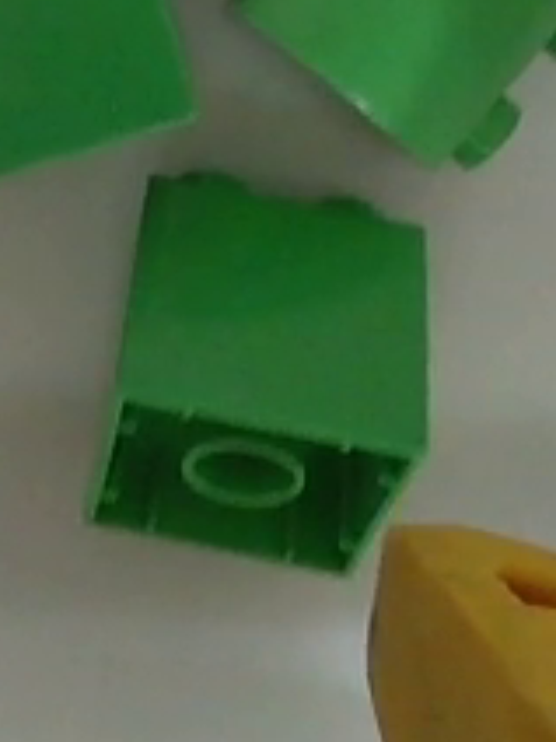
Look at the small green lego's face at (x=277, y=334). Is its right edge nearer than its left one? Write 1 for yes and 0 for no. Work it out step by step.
Normal (right, down, forward): (0.32, -0.44, -0.84)
Result: 0
